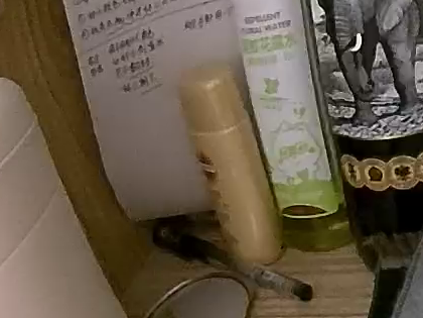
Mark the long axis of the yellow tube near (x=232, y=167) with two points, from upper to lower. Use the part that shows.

(x=205, y=67) and (x=267, y=265)

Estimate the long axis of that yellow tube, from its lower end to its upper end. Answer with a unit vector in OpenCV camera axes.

x=-0.35, y=-0.87, z=-0.34

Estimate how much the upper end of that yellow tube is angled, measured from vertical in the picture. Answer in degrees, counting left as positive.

18

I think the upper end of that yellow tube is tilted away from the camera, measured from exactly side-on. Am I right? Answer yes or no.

No

